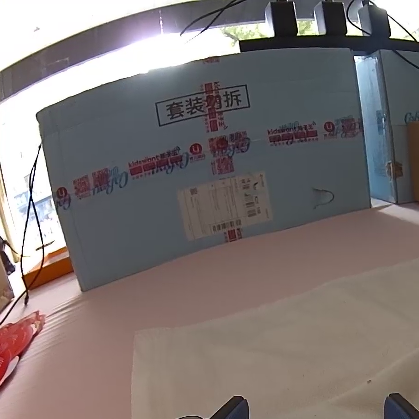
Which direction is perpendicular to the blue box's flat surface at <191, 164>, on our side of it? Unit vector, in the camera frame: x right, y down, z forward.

(0.10, 0.10, -0.99)

